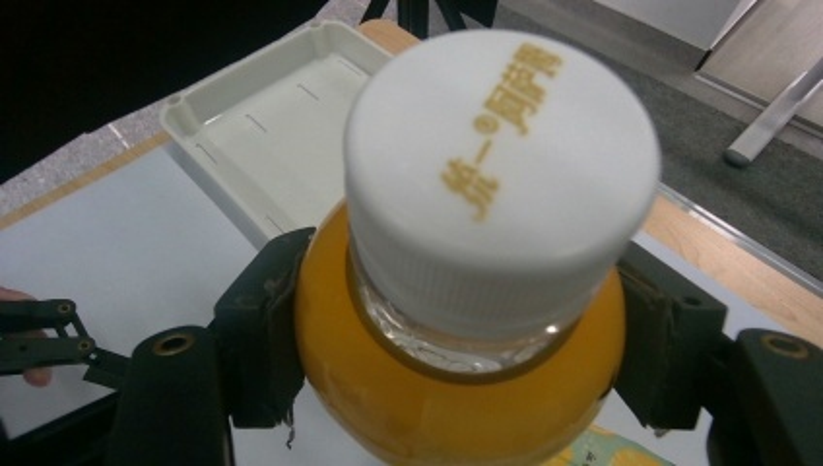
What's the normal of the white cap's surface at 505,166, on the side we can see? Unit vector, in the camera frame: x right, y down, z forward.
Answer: [0.02, -0.42, -0.91]
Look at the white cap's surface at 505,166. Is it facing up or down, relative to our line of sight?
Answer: Up.
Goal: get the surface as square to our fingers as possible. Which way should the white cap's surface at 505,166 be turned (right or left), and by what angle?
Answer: Turn it left by 1°.
